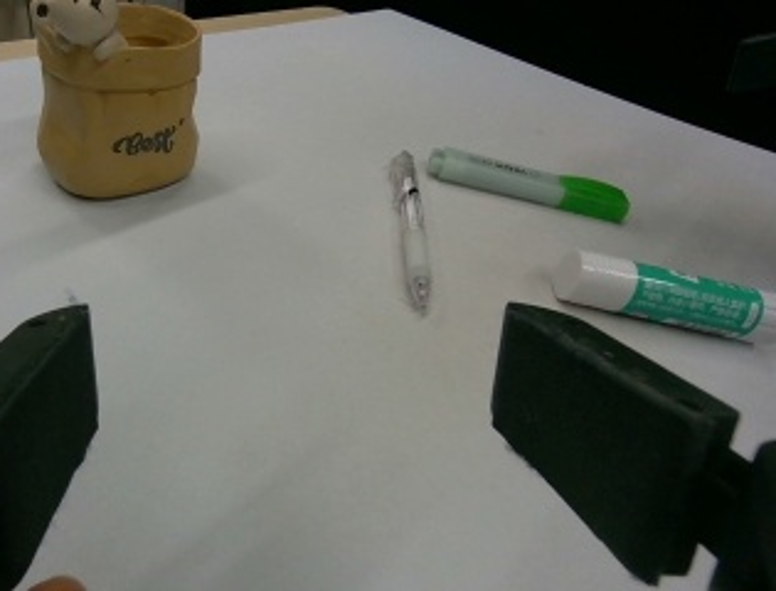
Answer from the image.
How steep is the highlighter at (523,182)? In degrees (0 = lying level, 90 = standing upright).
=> 0 deg
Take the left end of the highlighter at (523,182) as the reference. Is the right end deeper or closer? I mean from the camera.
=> deeper
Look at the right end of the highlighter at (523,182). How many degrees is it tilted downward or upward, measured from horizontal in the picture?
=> down by 13 deg
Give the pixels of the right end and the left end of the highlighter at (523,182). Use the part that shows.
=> (629,207) and (429,160)
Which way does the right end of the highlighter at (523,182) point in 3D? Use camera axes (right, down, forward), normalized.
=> (0.96, 0.25, 0.16)
